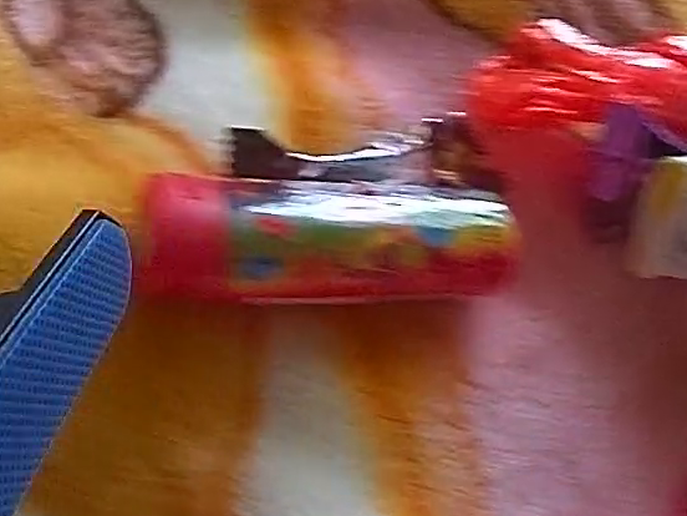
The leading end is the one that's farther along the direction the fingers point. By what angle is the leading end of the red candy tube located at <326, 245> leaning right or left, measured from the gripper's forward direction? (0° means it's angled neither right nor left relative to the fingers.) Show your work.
Ends: right <518, 244>; left <134, 235>
Axis, left to right (right, down, forward): x=0.93, y=0.00, z=0.36
Fingers: x=0.09, y=-0.56, z=0.83
Result: right by 67°
